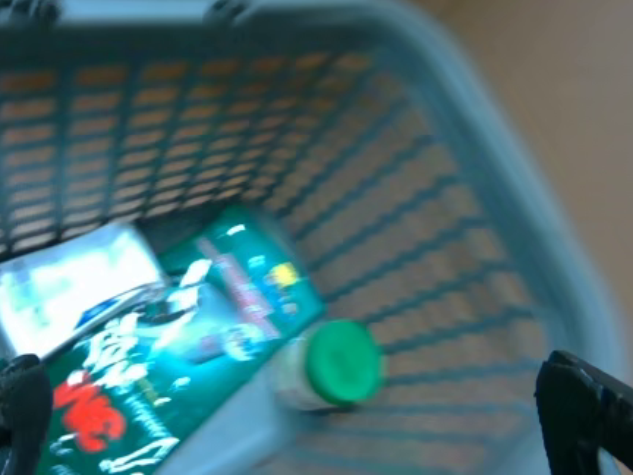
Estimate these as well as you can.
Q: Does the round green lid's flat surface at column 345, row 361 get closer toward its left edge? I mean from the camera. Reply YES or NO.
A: YES
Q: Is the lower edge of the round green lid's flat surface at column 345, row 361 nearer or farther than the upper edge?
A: nearer
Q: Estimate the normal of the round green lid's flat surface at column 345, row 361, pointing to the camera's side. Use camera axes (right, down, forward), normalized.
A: x=0.36, y=-0.48, z=-0.80
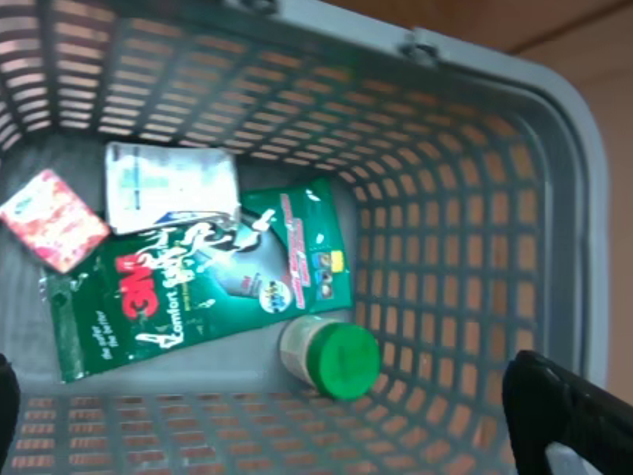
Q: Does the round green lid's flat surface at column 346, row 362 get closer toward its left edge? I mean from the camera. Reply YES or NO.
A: YES
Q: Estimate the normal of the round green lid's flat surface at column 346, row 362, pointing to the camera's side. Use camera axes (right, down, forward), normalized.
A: x=0.48, y=-0.16, z=-0.86
